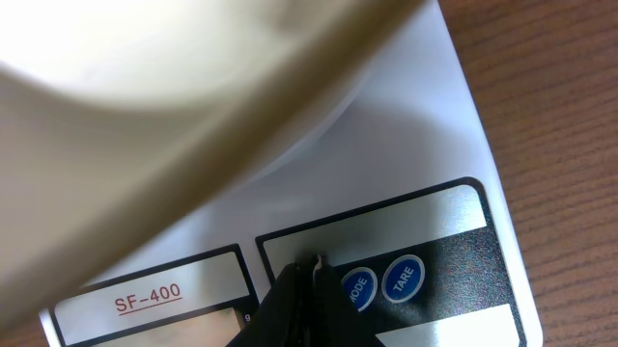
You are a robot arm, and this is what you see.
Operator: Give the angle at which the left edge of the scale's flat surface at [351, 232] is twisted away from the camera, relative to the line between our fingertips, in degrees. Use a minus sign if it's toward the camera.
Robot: 5
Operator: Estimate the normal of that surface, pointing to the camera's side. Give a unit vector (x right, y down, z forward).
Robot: x=-0.09, y=0.06, z=-0.99
